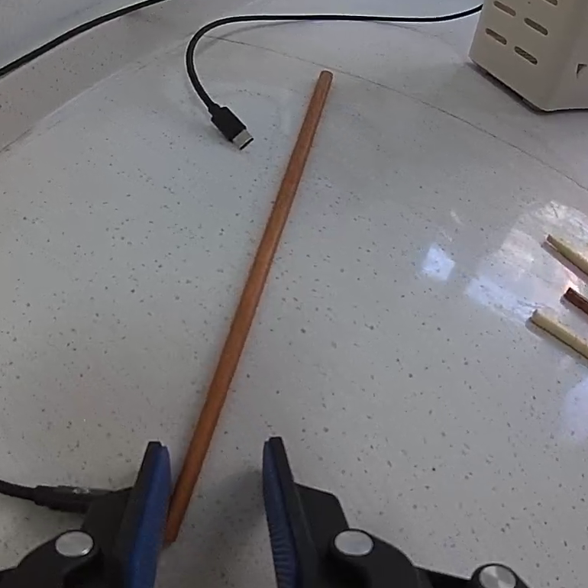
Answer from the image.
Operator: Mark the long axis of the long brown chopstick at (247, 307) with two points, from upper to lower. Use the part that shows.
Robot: (328, 70) and (164, 544)
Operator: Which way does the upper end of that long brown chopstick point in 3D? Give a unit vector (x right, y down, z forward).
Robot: [0.22, -0.77, 0.60]
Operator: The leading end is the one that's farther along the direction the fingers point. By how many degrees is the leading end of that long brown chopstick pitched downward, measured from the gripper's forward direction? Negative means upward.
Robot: -45
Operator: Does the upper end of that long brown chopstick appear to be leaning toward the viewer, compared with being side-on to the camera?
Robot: no
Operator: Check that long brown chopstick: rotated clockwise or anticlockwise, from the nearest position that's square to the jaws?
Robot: clockwise
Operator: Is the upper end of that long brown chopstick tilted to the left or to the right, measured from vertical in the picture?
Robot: right
